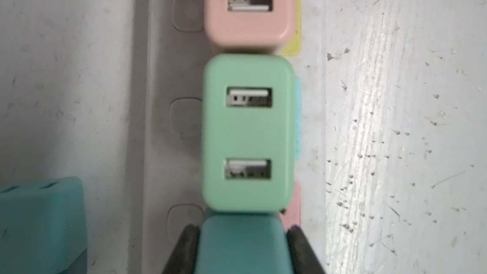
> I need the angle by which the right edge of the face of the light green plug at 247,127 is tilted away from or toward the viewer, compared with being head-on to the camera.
4 deg away.
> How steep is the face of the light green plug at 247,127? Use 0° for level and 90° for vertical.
1 deg.
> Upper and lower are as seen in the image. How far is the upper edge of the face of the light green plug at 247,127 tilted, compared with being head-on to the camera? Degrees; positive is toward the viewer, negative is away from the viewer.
8
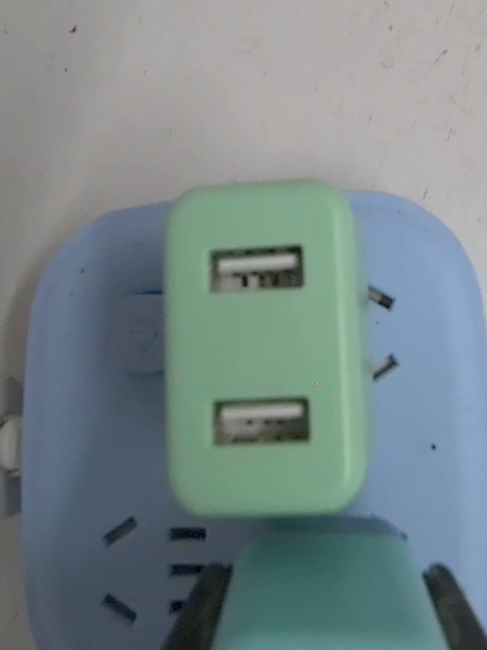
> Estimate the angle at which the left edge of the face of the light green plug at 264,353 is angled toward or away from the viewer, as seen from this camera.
11 deg away.
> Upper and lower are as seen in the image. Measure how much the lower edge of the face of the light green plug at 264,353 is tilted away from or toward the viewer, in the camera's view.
3 deg away.
